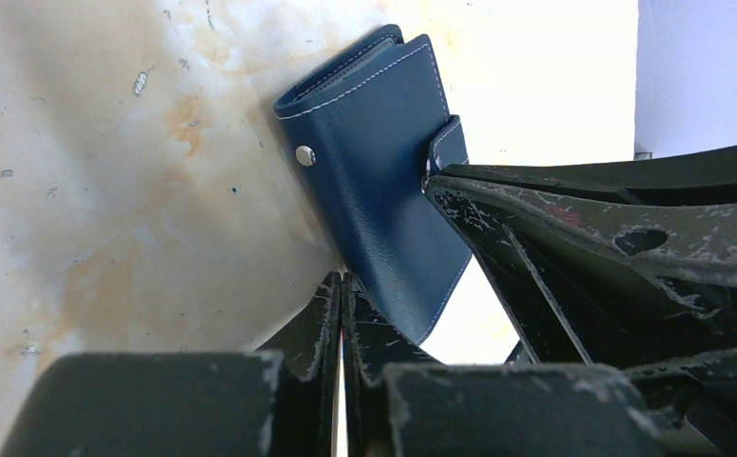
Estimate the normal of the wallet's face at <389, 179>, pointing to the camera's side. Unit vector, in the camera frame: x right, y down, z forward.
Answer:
(0.74, 0.09, -0.67)
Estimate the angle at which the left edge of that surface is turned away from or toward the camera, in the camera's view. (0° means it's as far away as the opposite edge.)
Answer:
51 deg toward
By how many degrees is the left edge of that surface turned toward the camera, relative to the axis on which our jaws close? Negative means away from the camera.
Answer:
44
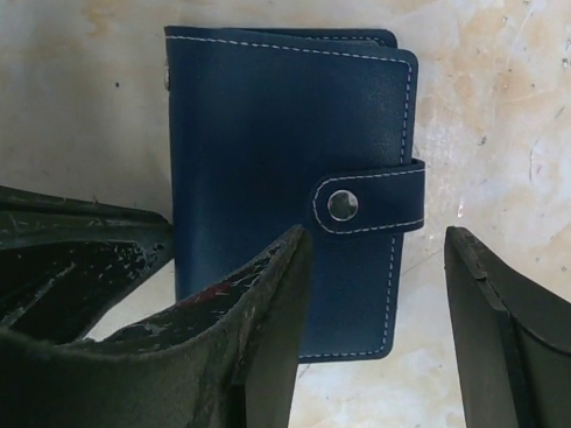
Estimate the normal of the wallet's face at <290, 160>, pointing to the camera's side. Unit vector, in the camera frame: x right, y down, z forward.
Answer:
(-0.02, 0.27, -0.96)
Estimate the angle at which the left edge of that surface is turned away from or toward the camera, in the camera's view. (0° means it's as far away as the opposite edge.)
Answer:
1 deg away
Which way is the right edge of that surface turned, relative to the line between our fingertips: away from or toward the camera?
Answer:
Away
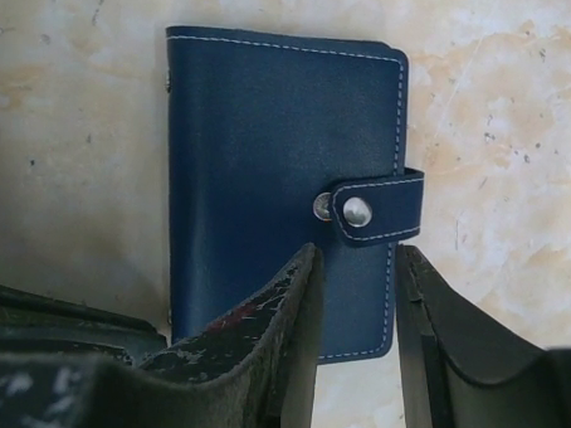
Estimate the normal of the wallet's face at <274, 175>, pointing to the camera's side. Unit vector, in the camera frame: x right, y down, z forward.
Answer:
(0.16, 0.18, -0.97)
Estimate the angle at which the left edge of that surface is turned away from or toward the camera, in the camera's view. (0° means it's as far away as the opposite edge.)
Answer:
8 deg toward
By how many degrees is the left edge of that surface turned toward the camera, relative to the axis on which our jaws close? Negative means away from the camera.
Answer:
18
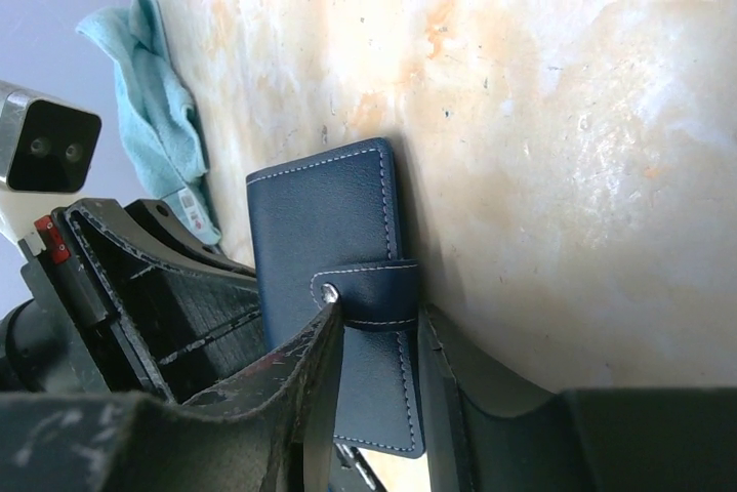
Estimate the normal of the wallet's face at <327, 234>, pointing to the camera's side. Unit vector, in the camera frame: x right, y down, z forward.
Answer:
(-0.61, 0.12, -0.78)
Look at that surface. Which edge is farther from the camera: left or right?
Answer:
Left
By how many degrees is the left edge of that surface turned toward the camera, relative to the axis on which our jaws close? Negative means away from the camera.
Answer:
-35
